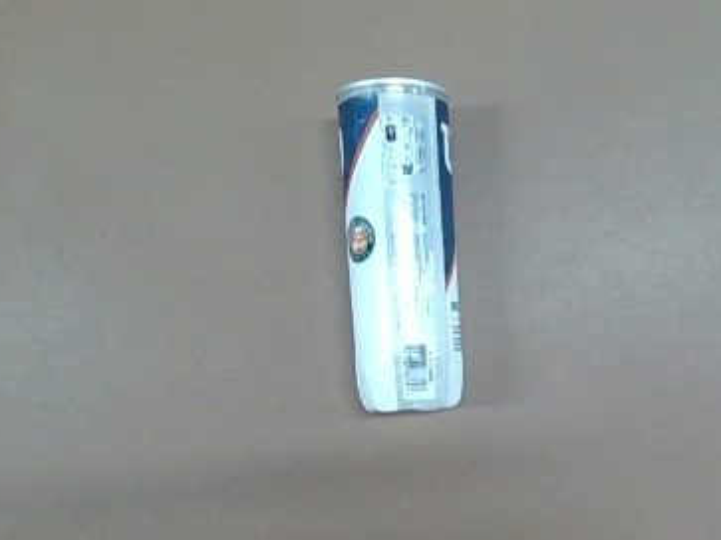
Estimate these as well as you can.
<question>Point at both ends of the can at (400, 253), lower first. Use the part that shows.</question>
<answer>(412, 410) and (386, 78)</answer>
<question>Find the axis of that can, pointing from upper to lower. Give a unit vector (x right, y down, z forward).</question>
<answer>x=0.07, y=0.99, z=-0.08</answer>
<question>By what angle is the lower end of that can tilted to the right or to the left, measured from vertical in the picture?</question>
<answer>5 degrees right</answer>
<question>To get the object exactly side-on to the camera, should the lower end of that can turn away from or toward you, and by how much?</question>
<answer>turn it 6 degrees away from me</answer>
